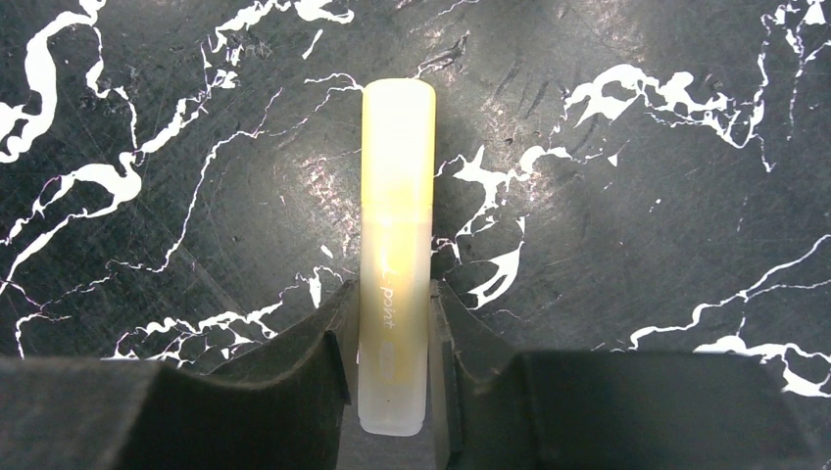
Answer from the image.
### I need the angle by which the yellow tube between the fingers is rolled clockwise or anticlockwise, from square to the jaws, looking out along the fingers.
3 deg clockwise

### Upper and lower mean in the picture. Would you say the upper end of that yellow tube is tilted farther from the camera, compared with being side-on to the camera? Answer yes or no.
no

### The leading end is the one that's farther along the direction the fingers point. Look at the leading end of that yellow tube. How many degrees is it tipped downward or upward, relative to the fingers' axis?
51 deg upward

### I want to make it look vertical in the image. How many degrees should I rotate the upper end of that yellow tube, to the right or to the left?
turn it 1 deg to the left

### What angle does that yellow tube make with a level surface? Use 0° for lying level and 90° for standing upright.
1 deg

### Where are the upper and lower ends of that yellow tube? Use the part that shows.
x=399, y=79 and x=390, y=436

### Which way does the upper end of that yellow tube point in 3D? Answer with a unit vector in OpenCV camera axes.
[0.03, -0.98, -0.18]

